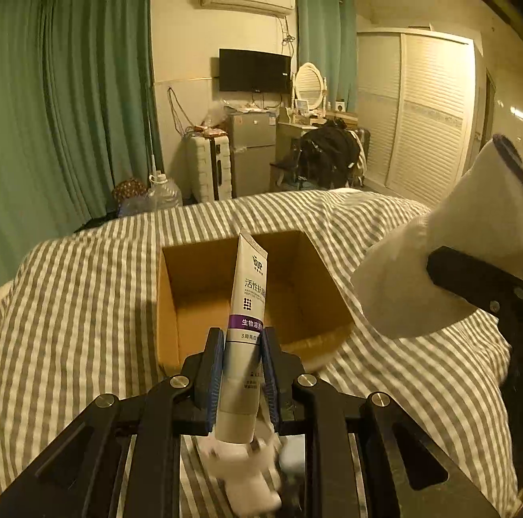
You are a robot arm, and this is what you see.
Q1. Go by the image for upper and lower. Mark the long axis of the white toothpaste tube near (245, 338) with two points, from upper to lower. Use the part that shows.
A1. (255, 231) and (233, 443)

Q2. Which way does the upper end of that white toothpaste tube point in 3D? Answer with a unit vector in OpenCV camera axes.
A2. x=0.06, y=-0.86, z=0.51

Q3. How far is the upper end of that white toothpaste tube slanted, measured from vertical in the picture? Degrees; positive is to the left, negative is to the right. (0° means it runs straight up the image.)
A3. -6

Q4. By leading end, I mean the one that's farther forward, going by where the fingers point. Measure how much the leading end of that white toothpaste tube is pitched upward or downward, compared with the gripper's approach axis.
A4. 48 degrees upward

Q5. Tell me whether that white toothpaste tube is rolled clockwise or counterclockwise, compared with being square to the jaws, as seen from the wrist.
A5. Clockwise

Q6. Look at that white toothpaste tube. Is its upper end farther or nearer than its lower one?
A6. Farther

